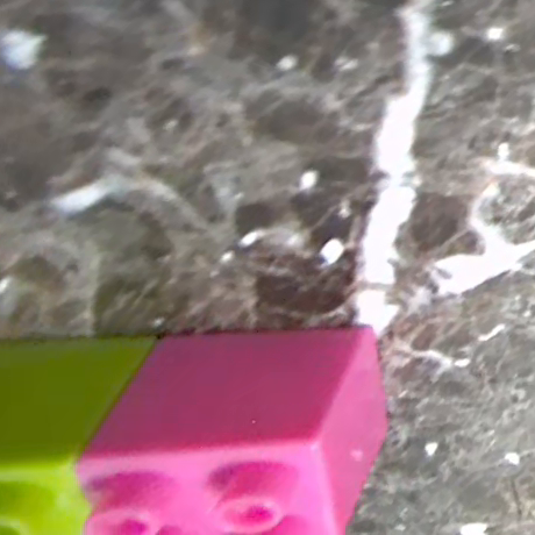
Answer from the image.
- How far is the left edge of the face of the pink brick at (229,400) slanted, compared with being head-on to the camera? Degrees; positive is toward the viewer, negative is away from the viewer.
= -14
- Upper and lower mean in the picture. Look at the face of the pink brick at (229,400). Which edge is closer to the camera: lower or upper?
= lower
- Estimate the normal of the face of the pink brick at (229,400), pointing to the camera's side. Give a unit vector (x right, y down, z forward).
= (-0.18, -0.61, -0.77)
